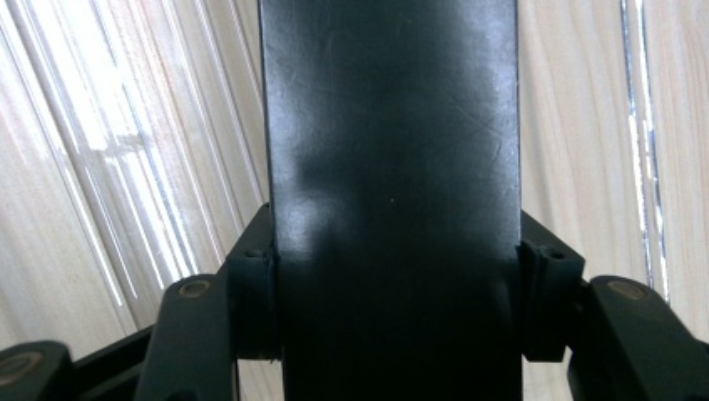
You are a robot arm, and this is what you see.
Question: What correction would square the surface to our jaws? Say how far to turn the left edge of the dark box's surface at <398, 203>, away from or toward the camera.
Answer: 0 deg

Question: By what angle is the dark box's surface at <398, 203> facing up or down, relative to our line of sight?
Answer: 5 deg down

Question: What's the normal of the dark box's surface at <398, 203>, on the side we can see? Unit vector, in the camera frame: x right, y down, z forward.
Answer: x=0.01, y=0.08, z=-1.00

